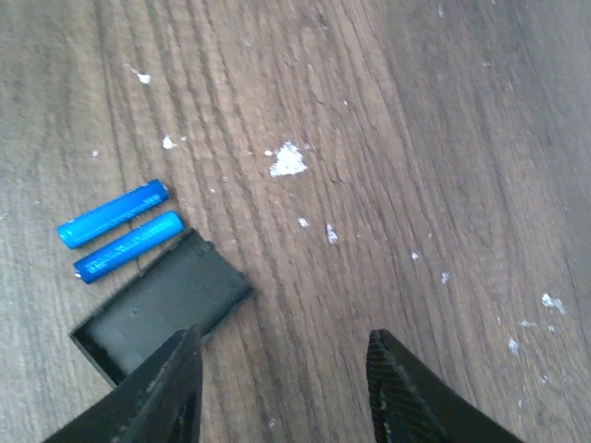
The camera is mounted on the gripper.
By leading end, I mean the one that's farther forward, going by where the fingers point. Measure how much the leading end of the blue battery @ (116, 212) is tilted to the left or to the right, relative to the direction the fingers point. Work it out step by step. Ends: right (165, 187); left (62, 240)
Axis, left to right (right, down, forward): (0.77, -0.50, 0.40)
Fingers: (0.01, -0.42, 0.91)
Result: Right by 52°
